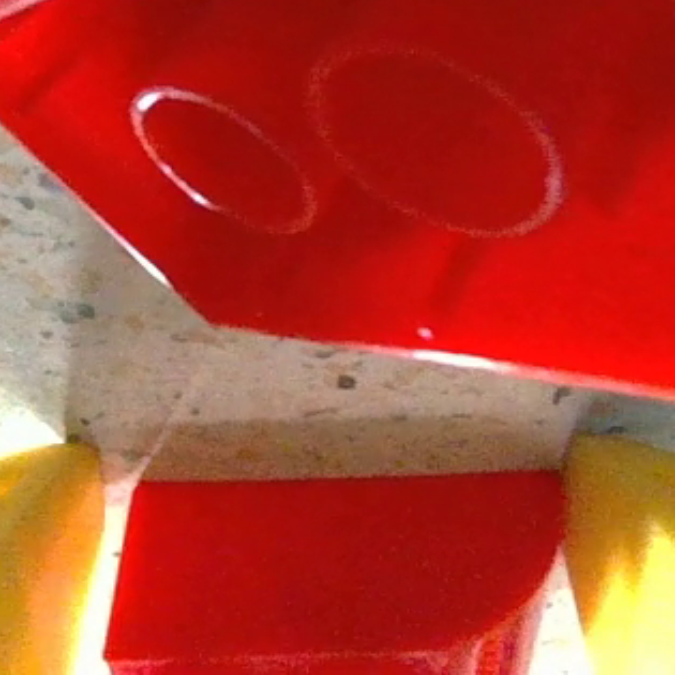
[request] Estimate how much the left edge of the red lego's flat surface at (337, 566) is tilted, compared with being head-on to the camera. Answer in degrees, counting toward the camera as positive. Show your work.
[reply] Normal (right, down, forward): [0.00, -0.70, -0.71]
Result: 0
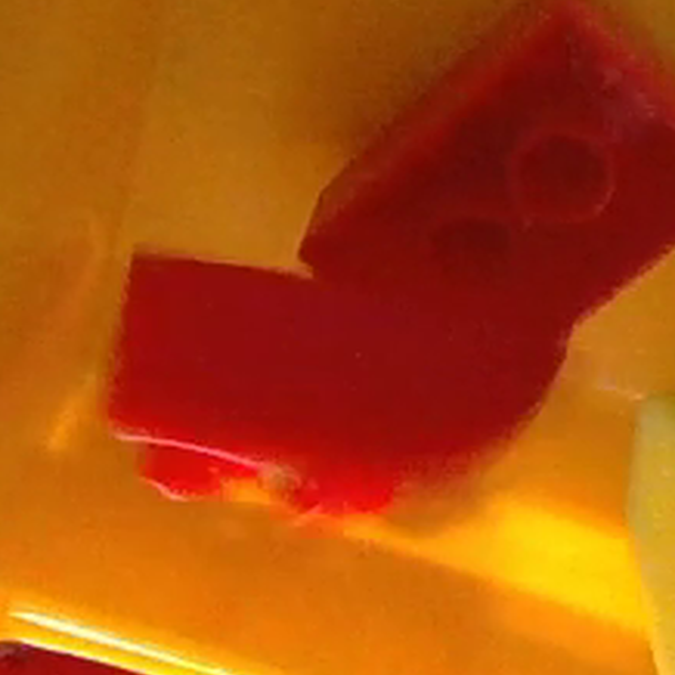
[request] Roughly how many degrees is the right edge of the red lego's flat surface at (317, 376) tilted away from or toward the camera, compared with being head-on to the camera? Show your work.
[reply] Normal (right, down, forward): [0.03, -0.25, -0.97]
Result: away from the camera by 1°
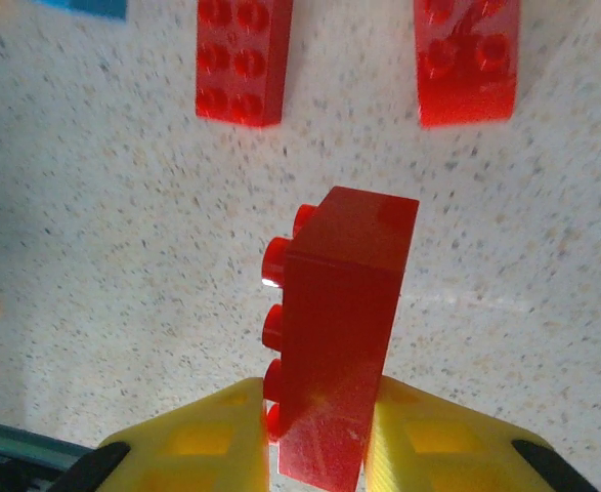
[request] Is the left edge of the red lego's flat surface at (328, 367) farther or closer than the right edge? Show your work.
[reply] Normal (right, down, forward): [-0.29, 0.47, -0.83]
Result: farther
